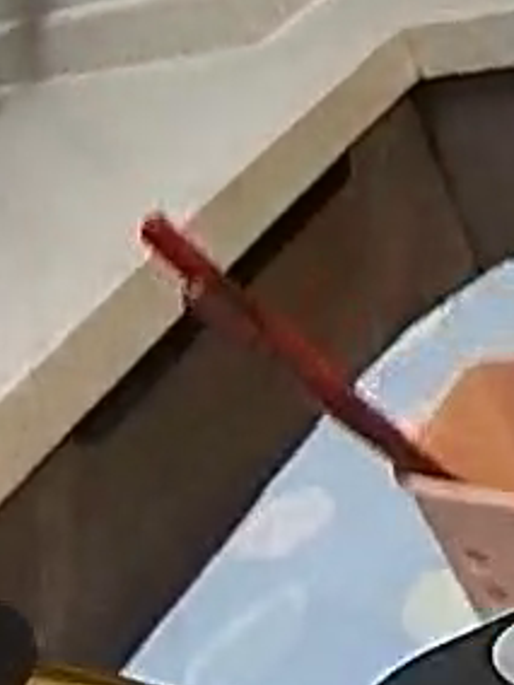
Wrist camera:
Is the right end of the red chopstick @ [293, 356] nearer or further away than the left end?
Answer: further away
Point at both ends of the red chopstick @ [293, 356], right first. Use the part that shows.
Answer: [446, 486] and [145, 220]
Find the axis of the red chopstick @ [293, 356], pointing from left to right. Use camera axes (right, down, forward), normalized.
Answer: x=0.71, y=0.62, z=0.33
